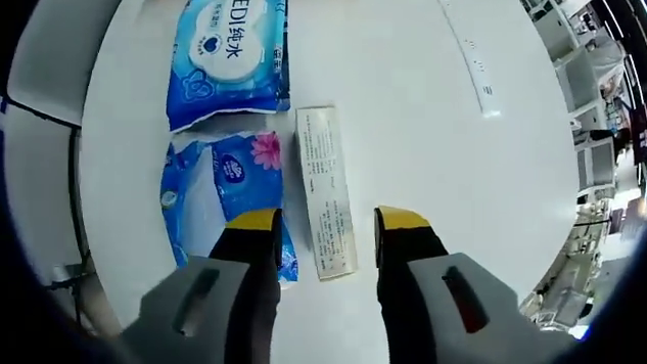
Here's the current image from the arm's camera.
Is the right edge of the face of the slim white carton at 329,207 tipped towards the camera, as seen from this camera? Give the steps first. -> Normal (right, down, forward): [0.23, 0.03, -0.97]
Result: no
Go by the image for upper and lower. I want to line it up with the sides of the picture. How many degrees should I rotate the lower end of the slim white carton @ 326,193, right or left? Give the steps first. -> Ends: lower 340,278; upper 314,106
Result: turn it left by 9°
